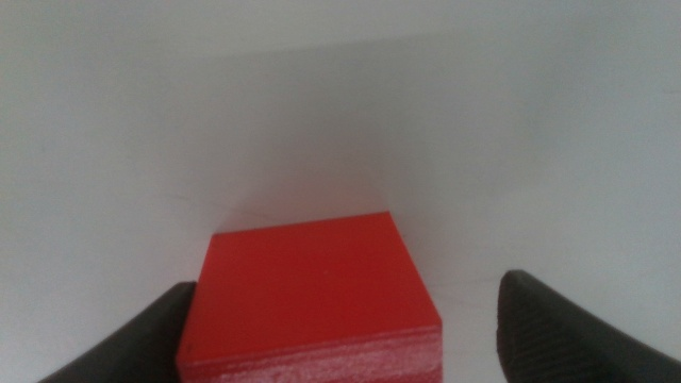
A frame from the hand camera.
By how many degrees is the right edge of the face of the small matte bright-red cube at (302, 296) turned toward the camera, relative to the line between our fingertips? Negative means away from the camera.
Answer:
2
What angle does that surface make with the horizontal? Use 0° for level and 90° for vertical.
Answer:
89 deg
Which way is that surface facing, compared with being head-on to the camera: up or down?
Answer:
Up
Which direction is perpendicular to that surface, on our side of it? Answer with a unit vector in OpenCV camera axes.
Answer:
[-0.08, -0.91, -0.40]
